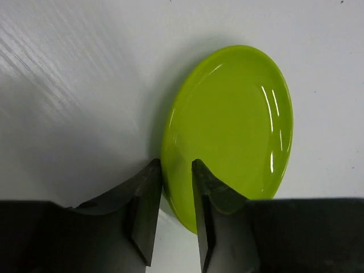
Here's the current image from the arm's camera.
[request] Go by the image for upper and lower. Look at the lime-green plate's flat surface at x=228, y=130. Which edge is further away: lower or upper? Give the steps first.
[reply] Normal (right, down, forward): x=0.57, y=0.15, z=-0.81
Result: lower
